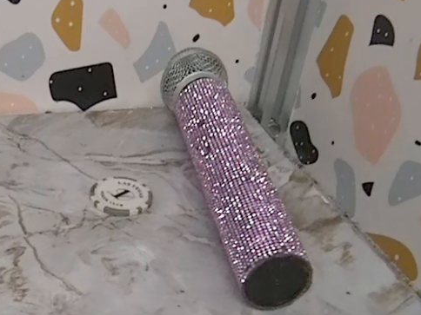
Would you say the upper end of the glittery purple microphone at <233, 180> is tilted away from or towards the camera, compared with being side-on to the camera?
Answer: Away from the camera.
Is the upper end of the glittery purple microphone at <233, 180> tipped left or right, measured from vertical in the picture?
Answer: Left.
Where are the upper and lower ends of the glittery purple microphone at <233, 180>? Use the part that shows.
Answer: <181, 50> and <284, 305>
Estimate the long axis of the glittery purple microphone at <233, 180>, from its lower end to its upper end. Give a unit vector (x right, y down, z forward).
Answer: x=-0.22, y=-0.53, z=0.82
